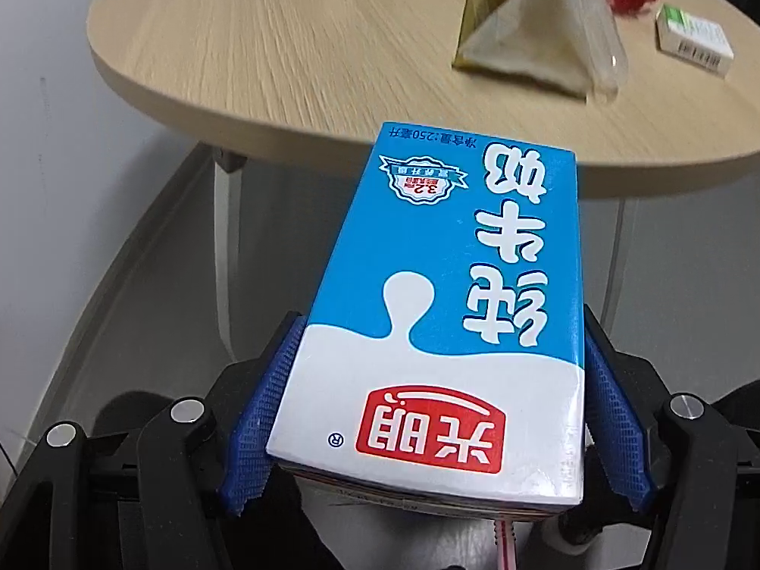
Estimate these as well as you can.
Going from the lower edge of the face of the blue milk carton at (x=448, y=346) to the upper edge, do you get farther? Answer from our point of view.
yes
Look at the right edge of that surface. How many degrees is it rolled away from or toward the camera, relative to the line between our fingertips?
away by 3 degrees
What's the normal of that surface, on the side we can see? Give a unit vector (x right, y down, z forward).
(-0.02, -0.54, -0.84)
